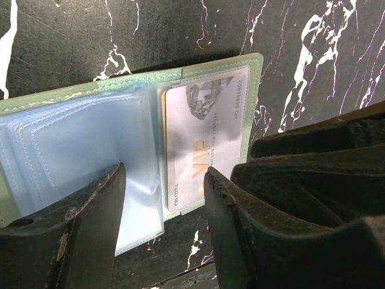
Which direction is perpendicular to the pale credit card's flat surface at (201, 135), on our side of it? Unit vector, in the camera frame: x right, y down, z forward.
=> [0.58, 0.42, -0.69]
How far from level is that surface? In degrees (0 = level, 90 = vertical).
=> 0°
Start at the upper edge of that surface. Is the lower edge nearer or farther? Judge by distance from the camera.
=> farther
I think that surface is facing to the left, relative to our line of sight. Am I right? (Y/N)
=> N
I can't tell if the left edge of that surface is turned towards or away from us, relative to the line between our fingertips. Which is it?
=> towards
